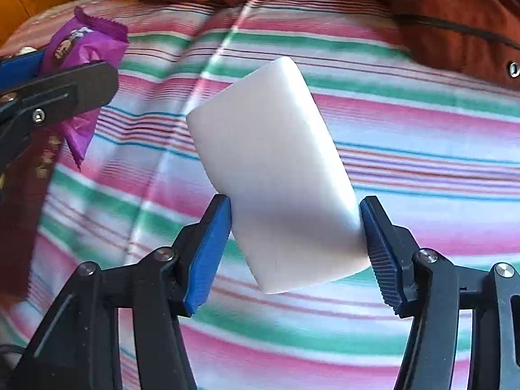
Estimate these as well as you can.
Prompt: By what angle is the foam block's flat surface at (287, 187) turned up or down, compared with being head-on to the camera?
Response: Down by 12 degrees.

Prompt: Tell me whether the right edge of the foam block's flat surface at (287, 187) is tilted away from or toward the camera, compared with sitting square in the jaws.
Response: Toward.

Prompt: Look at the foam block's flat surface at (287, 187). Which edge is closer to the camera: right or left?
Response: Right.

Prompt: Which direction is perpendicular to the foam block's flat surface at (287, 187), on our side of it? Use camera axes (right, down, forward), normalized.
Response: x=-0.35, y=0.22, z=-0.91

